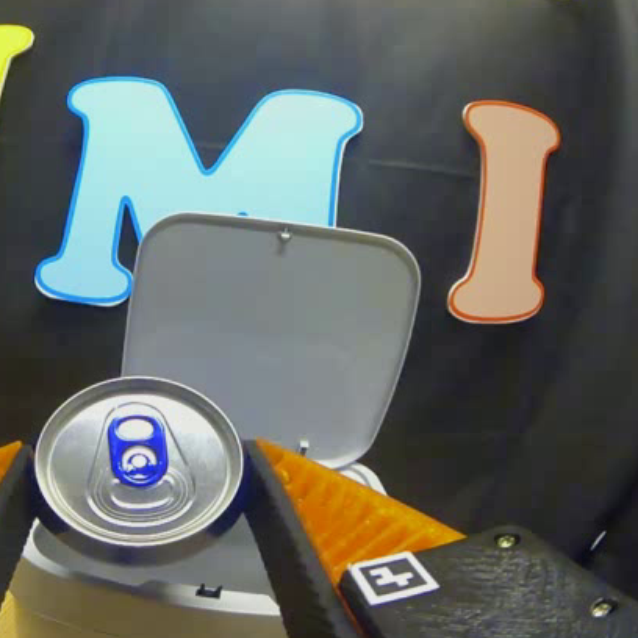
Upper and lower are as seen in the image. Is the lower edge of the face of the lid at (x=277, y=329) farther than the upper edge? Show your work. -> Normal (right, down, forward): [0.07, 0.28, -0.96]
Result: yep
